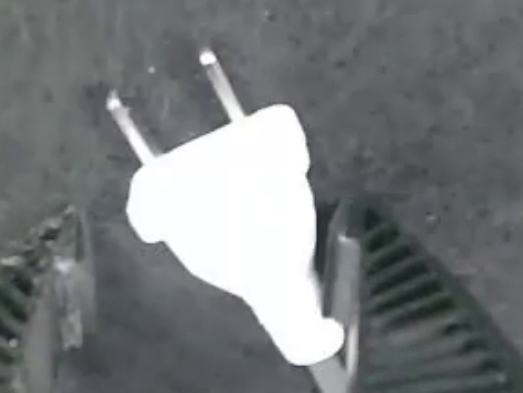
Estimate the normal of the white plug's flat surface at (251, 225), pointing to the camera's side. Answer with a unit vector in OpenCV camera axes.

x=0.04, y=0.49, z=-0.87

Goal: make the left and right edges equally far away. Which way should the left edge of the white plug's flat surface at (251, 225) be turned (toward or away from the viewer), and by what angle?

turn it 2 deg away from the viewer

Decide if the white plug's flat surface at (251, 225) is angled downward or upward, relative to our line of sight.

downward

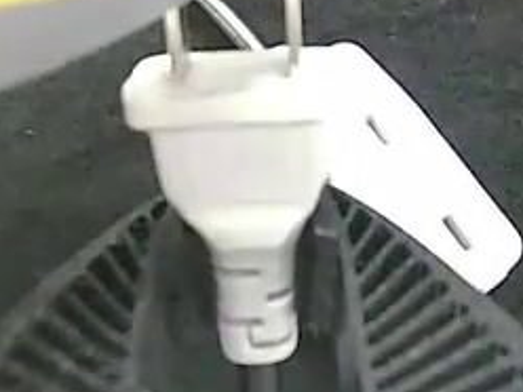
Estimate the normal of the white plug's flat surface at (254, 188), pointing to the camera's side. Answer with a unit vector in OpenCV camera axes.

x=-0.01, y=0.49, z=-0.87

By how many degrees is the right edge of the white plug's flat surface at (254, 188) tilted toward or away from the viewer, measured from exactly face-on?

1 deg toward the viewer

